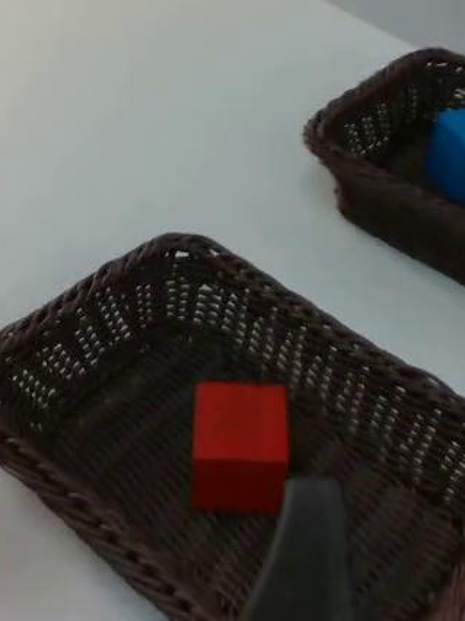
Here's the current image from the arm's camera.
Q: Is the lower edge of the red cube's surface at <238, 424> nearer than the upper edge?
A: yep
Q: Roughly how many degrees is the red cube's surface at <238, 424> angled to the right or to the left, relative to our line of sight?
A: 3 degrees right
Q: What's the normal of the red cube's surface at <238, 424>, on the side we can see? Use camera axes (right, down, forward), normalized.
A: x=0.04, y=-0.69, z=-0.72
